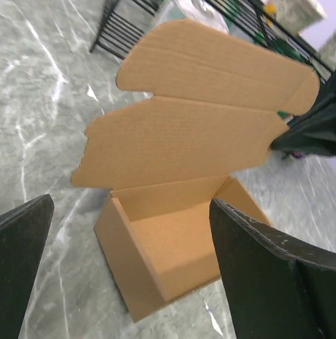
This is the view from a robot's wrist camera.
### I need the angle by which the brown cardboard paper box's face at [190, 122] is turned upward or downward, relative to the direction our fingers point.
down by 2 deg

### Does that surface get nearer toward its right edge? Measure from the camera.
nope

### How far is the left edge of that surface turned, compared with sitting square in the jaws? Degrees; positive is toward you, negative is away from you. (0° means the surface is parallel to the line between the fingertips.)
29

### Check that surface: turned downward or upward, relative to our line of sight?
down

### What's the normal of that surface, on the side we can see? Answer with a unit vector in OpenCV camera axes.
(0.53, 0.70, -0.48)

